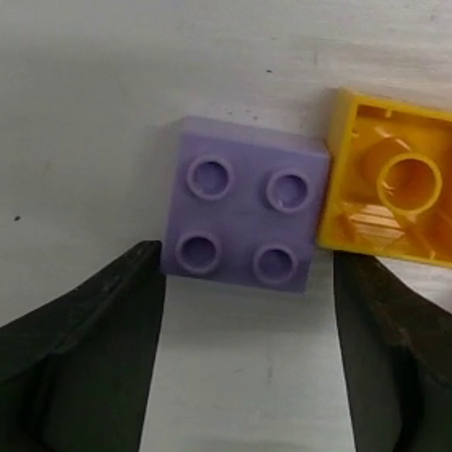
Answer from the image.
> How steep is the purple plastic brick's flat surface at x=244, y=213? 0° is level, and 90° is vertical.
1 degree
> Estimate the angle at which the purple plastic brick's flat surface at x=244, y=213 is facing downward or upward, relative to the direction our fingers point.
up by 37 degrees
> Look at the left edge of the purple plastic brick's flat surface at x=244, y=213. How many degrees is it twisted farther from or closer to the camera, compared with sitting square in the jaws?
closer by 3 degrees
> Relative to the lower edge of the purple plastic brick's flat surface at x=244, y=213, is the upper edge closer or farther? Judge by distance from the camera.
closer
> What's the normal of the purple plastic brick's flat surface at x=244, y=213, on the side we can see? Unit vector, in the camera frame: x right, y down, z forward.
(-0.02, 0.30, -0.95)
